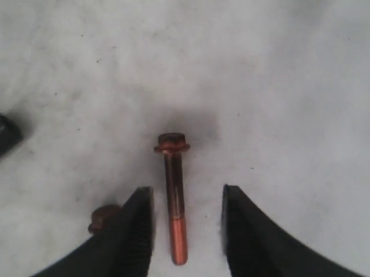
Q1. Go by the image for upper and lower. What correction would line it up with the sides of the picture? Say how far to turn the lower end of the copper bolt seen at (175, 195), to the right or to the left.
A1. turn it left by 5 deg

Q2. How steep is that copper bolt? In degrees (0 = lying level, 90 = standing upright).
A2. 4 deg

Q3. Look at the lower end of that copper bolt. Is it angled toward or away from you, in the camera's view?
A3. away

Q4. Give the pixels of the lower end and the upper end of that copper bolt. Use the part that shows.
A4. (181, 265) and (170, 133)

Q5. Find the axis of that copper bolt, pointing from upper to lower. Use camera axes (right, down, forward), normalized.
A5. (0.08, 0.99, 0.12)

